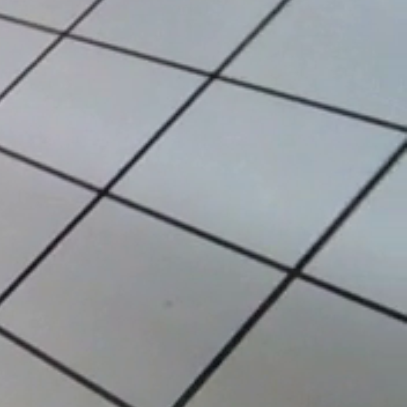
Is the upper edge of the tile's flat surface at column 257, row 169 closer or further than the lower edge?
Further.
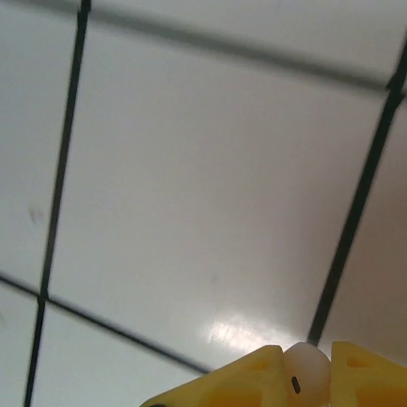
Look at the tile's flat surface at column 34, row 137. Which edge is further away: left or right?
The left edge.
